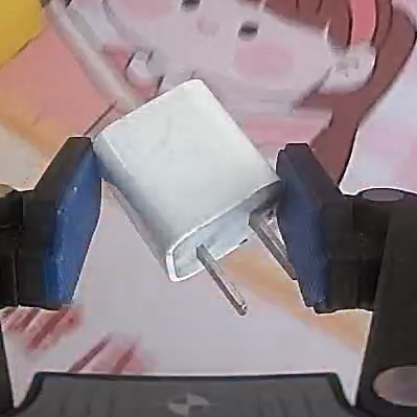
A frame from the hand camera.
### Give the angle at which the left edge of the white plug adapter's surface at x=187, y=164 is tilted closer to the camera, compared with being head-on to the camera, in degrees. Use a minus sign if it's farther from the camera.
-2

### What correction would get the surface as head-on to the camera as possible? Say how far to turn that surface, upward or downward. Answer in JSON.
{"turn": "down", "degrees": 29}

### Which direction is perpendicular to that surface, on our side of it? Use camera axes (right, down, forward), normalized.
x=-0.01, y=-0.44, z=-0.90

